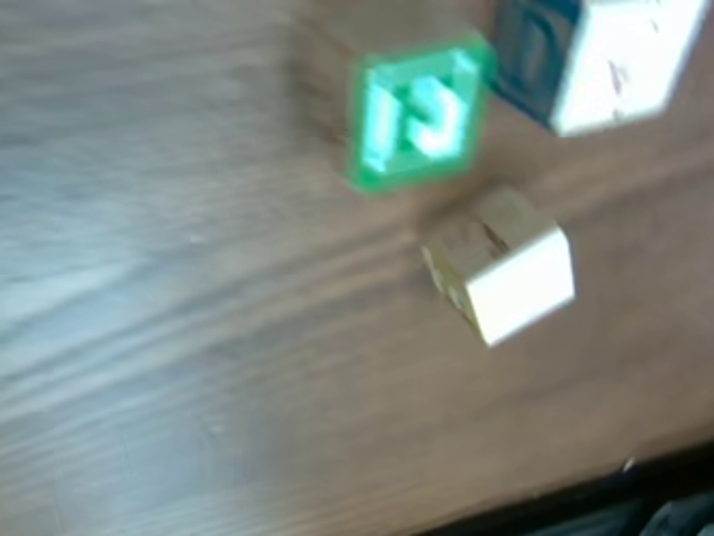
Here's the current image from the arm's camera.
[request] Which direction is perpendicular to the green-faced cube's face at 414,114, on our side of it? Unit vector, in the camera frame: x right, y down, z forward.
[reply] x=0.43, y=0.56, z=-0.71
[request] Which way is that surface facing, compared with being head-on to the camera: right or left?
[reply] right
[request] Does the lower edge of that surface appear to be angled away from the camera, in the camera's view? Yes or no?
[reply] yes
